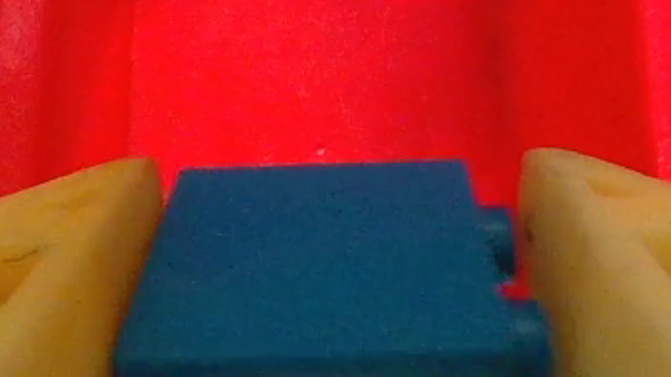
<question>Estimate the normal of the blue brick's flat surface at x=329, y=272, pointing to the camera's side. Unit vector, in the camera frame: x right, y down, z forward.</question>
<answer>x=-0.01, y=-0.78, z=-0.63</answer>
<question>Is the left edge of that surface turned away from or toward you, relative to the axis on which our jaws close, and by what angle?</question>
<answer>0°.</answer>
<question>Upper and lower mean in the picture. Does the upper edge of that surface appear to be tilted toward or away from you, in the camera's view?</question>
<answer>Away from me.</answer>
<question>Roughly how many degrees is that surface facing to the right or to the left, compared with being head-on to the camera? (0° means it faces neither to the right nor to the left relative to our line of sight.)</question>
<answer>To the left by 2°.</answer>
